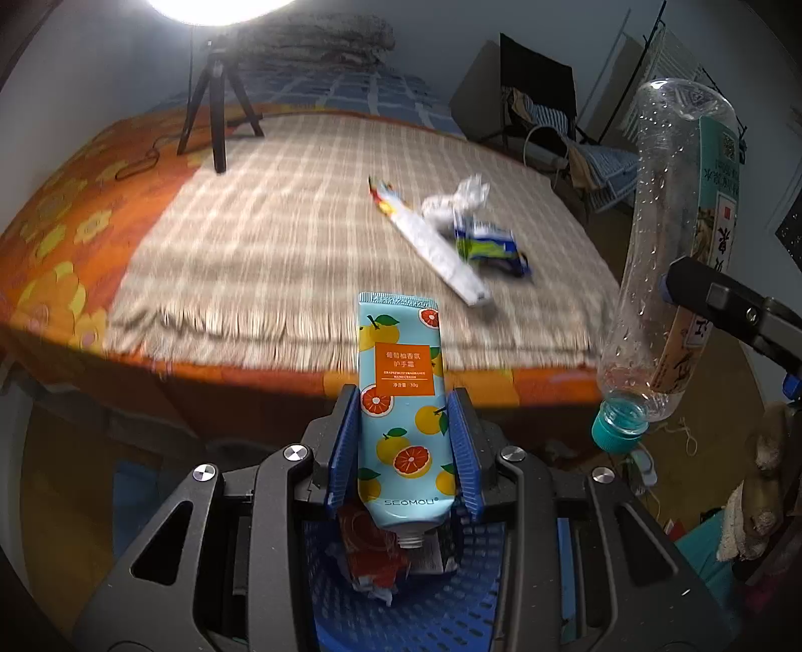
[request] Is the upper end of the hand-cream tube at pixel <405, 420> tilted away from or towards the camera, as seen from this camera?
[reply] away
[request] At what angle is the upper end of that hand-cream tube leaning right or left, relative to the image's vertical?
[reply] 3° left
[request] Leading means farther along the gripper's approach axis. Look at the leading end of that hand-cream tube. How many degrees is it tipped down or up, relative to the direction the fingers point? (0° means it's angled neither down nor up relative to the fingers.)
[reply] 41° up
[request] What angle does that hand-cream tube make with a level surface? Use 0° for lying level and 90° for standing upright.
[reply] 1°
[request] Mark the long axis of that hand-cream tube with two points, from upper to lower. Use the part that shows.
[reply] <399, 290> and <411, 547>
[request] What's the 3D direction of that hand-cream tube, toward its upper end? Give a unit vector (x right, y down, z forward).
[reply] x=-0.04, y=-0.84, z=0.54
